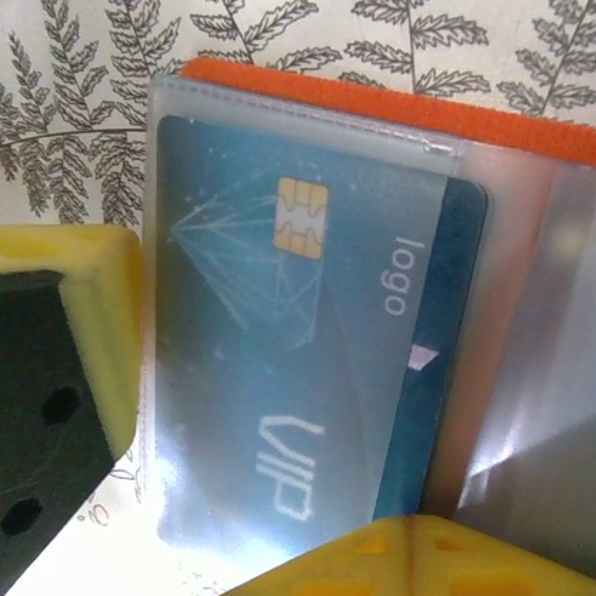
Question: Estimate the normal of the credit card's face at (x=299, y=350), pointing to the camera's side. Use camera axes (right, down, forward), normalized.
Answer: (-0.58, 0.20, -0.79)

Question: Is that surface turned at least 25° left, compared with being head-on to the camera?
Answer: Yes

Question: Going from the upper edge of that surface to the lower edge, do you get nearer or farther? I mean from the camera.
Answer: Farther

